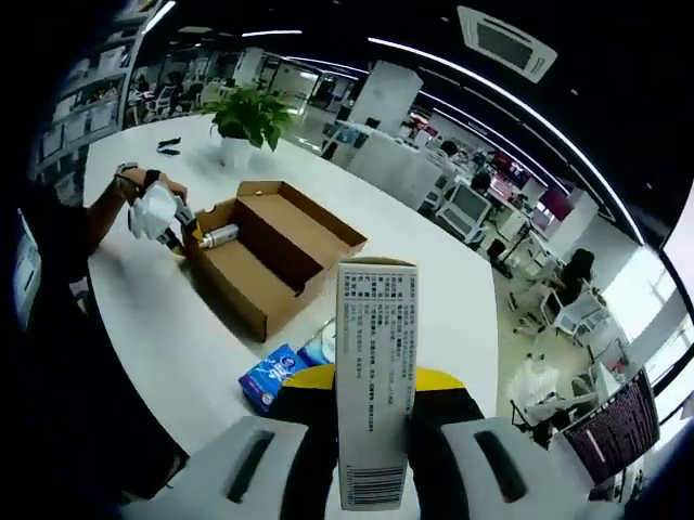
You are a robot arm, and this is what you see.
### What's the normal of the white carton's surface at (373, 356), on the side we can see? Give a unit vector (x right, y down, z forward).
(0.05, -0.19, -0.98)

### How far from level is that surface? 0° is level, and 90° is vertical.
41 degrees

